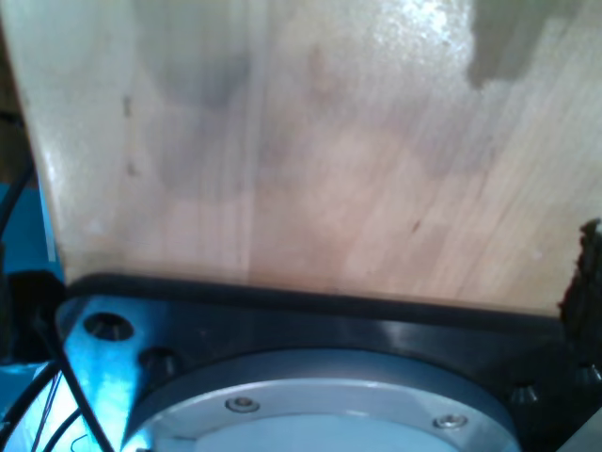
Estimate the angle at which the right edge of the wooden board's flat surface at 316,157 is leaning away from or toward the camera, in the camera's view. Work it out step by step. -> Normal (right, down, forward): x=-0.02, y=0.69, z=-0.72
Result: 0 degrees
